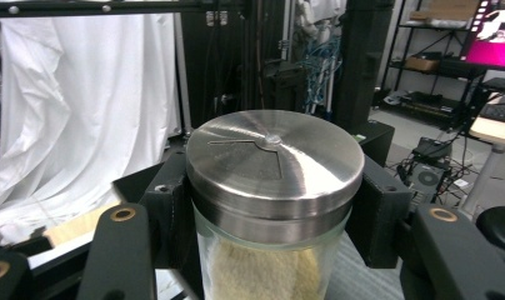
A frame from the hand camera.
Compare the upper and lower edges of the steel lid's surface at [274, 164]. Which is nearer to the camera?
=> the lower edge
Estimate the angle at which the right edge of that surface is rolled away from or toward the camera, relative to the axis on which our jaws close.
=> 0°
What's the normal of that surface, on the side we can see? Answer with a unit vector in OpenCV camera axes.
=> (0.04, -0.84, -0.54)
